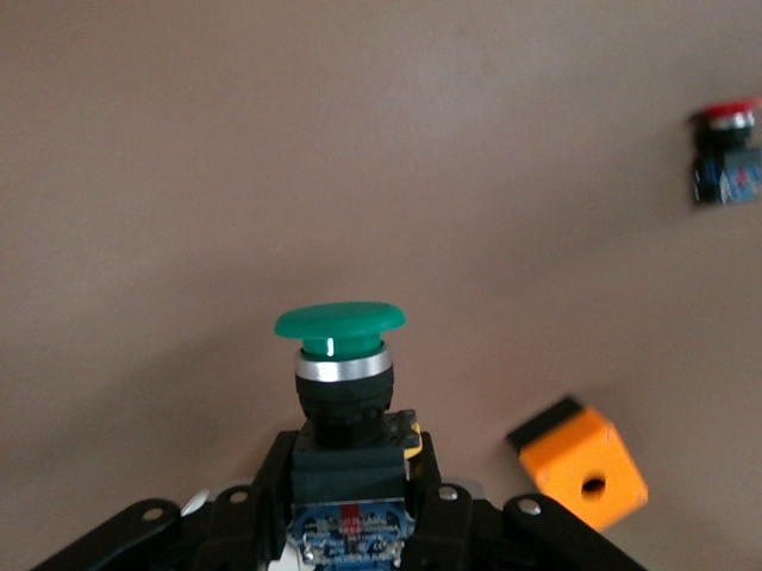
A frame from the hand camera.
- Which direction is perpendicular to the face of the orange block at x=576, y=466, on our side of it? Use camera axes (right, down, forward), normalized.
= [0.12, 0.18, -0.98]
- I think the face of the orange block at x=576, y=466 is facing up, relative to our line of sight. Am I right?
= no
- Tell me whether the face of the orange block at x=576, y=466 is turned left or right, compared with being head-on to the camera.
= right
